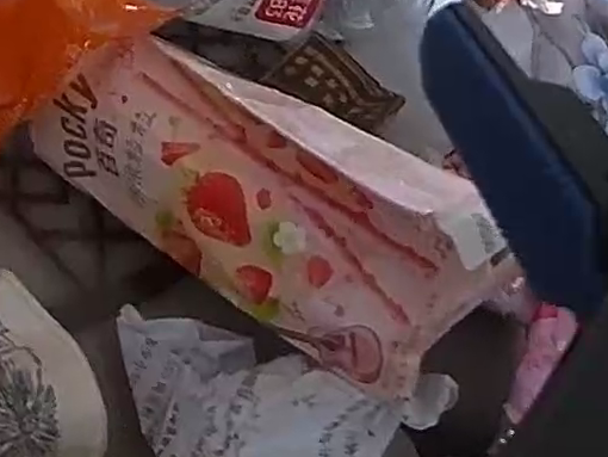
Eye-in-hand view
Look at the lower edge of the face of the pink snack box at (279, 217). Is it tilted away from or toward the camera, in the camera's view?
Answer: away from the camera
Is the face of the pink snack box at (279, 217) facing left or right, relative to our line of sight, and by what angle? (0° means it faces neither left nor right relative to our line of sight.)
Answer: left by 25 degrees
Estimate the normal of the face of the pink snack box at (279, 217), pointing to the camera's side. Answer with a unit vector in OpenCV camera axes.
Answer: (-0.38, 0.28, -0.88)
